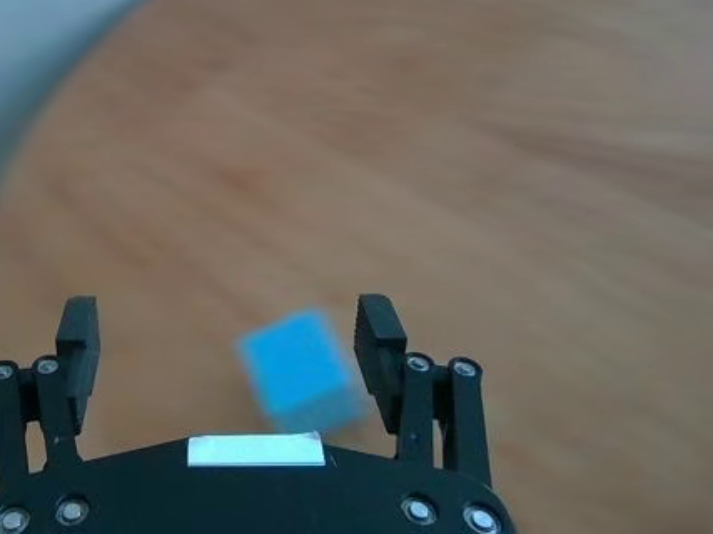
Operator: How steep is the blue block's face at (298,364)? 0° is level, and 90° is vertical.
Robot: 1°.
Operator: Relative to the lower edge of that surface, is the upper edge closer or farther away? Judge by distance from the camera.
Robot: Farther away.
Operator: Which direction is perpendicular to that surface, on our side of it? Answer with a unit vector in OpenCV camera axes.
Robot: (-0.12, -0.52, -0.85)
